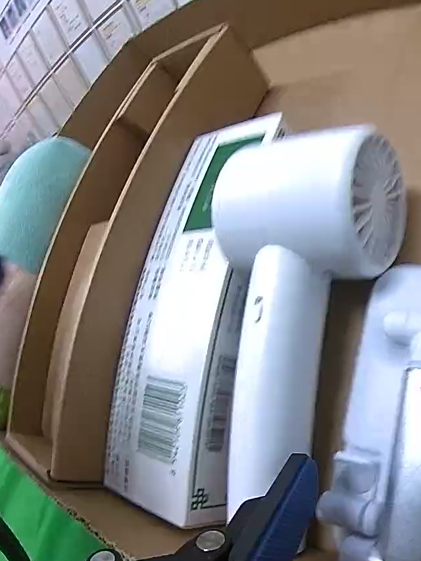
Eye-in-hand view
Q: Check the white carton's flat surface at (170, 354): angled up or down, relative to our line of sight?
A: Up
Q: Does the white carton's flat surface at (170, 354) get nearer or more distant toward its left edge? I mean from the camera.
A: More distant
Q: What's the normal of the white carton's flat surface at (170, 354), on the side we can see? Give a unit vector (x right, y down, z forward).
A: [-0.64, -0.37, -0.67]
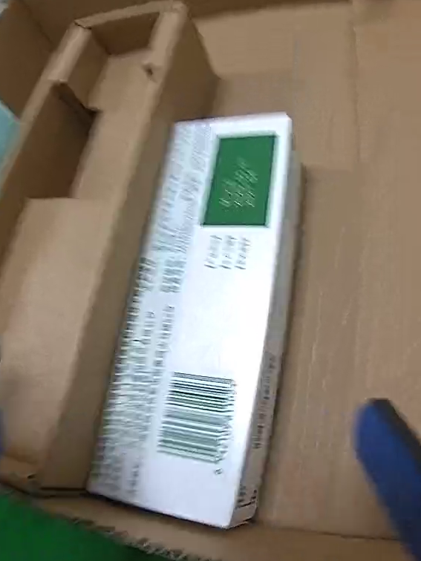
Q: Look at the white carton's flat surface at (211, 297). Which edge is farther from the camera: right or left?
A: The left edge
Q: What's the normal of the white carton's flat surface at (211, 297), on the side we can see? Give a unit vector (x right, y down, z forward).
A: [-0.32, -0.37, -0.87]
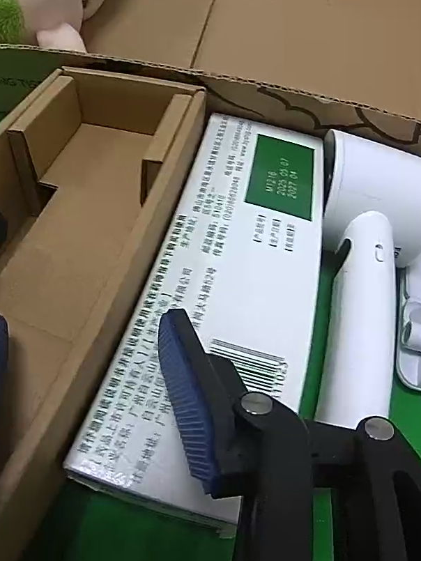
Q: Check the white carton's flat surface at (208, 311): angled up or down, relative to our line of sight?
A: Up
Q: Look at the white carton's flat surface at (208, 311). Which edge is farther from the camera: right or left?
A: The right edge
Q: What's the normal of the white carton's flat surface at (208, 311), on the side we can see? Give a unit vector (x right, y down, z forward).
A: [0.18, -0.55, -0.82]
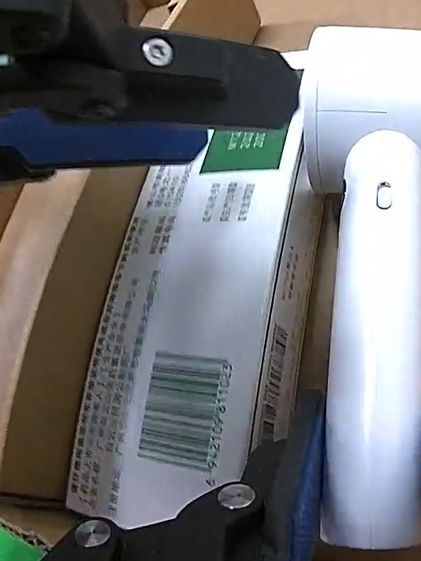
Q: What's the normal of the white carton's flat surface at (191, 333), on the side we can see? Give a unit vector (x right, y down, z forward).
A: [-0.50, -0.38, -0.78]
